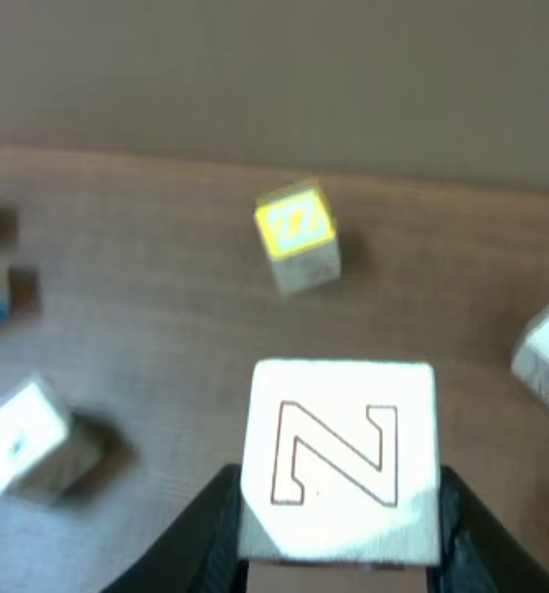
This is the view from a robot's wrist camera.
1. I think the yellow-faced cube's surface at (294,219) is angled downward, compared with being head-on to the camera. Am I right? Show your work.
Normal (right, down, forward): [-0.19, -0.45, -0.87]
Result: No.
